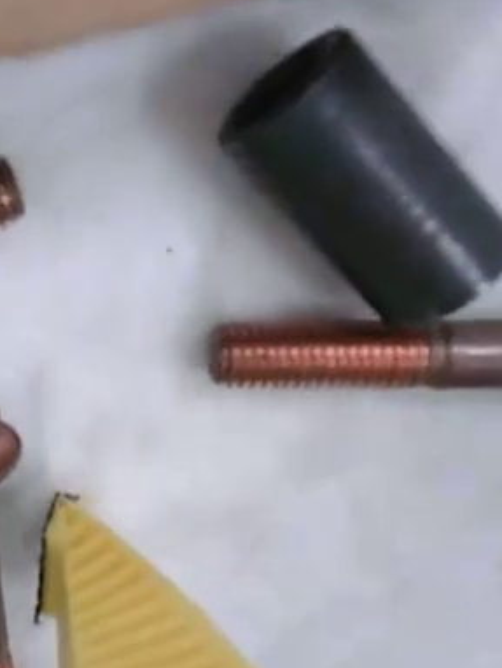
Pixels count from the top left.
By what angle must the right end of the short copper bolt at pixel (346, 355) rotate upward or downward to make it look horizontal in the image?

turn it 1 degree up

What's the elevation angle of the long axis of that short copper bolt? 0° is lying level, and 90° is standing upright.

3 degrees

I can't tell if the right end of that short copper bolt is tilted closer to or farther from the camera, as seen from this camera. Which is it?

farther

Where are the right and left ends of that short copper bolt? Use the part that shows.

(501, 359) and (210, 352)

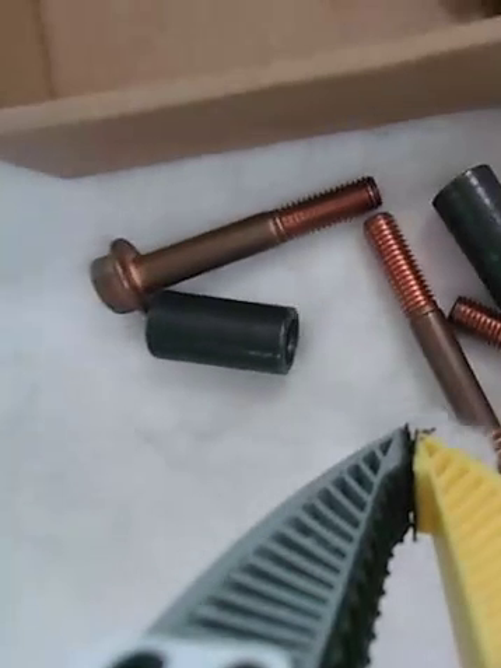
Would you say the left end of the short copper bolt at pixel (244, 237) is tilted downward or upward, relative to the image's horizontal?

down

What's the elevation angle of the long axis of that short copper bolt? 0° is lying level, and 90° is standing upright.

6 degrees

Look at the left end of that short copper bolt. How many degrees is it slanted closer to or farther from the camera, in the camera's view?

5 degrees farther

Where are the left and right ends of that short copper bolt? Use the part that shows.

(95, 288) and (378, 192)

